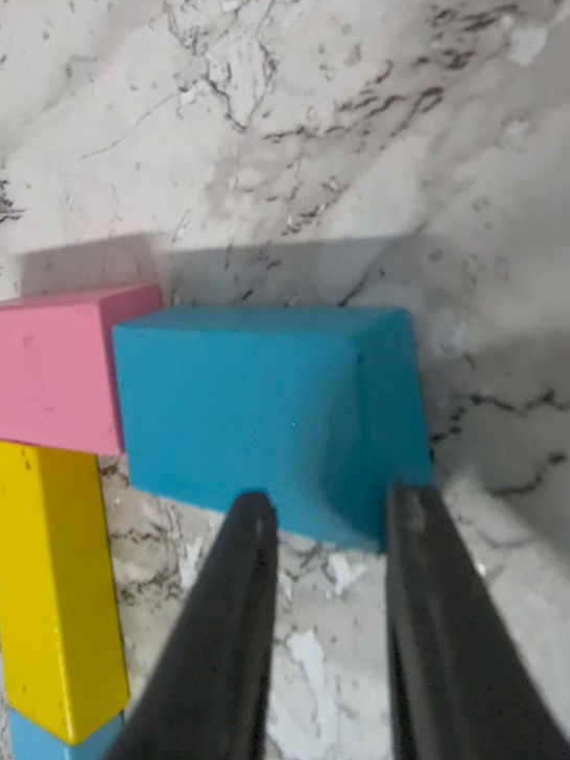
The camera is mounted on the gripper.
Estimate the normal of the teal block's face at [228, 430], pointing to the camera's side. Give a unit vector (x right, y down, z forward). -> x=-0.68, y=0.22, z=-0.70
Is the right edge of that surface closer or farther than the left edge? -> closer
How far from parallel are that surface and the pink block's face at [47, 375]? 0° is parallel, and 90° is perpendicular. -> 4°
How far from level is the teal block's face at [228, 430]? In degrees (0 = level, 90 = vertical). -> 4°
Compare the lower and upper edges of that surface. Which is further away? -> lower
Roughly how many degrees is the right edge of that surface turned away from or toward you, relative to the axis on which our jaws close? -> toward by 40°
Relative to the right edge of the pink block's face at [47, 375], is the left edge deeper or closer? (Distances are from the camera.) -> deeper
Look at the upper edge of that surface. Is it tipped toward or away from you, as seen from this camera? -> toward
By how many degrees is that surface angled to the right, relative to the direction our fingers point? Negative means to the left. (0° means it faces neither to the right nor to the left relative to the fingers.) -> -41
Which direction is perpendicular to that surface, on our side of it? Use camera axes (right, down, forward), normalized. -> x=-0.66, y=0.28, z=-0.70
